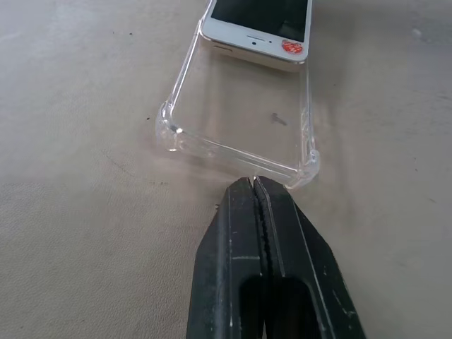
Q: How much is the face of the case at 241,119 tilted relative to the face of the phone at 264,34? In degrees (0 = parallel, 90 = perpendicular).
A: 8°
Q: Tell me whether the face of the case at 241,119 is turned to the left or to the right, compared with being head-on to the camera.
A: right
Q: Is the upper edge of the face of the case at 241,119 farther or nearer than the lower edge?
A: farther
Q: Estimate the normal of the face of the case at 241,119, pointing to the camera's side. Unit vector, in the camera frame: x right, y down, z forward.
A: x=0.14, y=-0.53, z=-0.84
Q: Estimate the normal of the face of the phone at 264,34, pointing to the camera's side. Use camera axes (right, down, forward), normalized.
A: x=0.10, y=-0.41, z=-0.90
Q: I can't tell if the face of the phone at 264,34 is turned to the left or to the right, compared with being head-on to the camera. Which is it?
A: right
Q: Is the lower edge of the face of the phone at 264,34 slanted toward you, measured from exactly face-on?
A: yes
